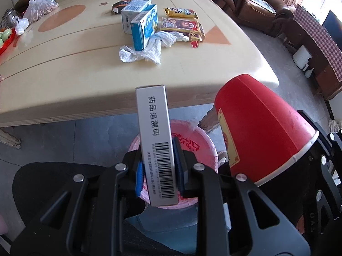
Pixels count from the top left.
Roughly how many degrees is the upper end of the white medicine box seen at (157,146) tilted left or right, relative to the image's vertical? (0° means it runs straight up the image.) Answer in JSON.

{"direction": "left", "degrees": 6}

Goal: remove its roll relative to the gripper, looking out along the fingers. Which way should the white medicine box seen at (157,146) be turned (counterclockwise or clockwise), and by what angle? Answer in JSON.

{"turn": "clockwise", "degrees": 7}

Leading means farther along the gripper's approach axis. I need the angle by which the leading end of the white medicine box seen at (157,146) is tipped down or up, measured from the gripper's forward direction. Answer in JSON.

{"direction": "up", "degrees": 67}

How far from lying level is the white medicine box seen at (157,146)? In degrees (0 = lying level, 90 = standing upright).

18 degrees.

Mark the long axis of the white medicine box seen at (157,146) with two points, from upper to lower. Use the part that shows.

(151,85) and (165,206)

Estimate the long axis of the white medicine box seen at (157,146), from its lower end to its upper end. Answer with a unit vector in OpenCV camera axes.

x=-0.11, y=-0.99, z=-0.02

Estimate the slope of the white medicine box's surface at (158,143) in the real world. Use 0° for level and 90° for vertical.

20 degrees.

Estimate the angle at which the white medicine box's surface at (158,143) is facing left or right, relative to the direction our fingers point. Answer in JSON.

{"direction": "left", "degrees": 2}

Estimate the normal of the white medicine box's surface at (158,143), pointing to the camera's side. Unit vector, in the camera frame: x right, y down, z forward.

x=0.05, y=0.02, z=-1.00

